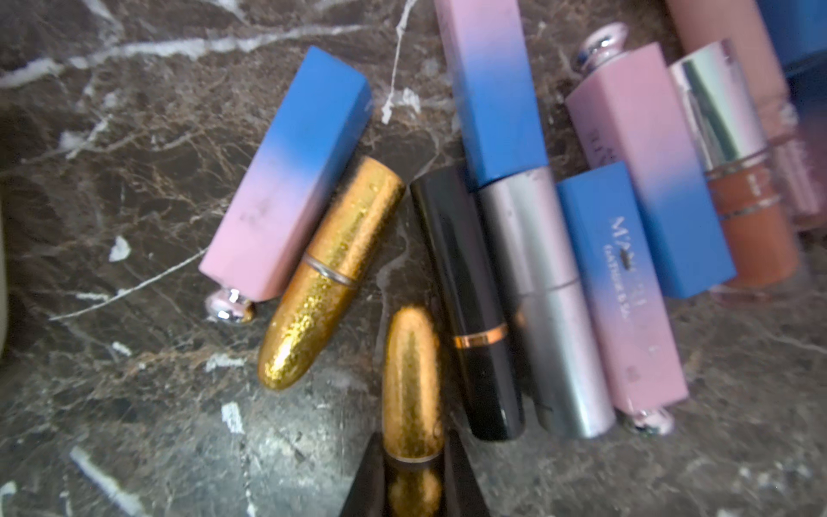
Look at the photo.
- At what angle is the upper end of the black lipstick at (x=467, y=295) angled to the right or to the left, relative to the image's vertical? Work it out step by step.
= Ends: upper (x=438, y=168); lower (x=501, y=441)
Result: Left by 13 deg.
